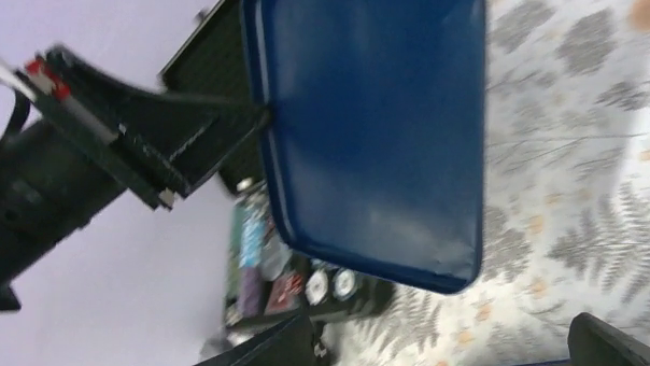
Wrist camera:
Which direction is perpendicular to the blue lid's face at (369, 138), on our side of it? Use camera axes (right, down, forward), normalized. (-0.76, 0.18, -0.62)
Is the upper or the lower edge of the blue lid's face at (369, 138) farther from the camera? lower
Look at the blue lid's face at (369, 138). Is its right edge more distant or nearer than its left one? nearer
